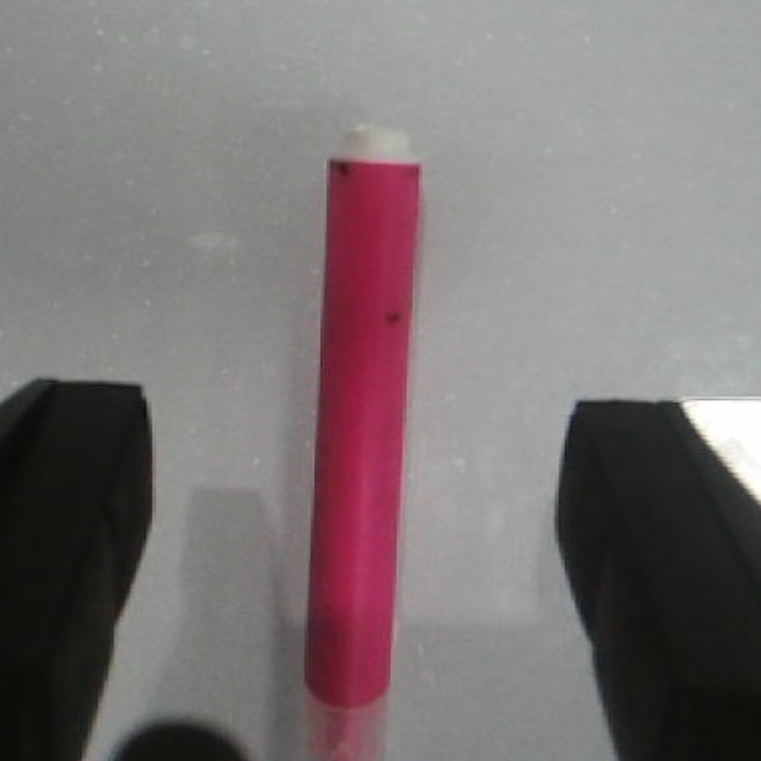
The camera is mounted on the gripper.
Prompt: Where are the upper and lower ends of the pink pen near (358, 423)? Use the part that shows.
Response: (376, 128) and (338, 760)

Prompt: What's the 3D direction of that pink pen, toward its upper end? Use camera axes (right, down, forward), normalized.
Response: (0.06, -0.97, -0.25)

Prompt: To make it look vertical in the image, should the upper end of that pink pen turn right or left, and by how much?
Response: turn it 3 deg left

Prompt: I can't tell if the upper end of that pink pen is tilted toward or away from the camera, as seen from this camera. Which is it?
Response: toward

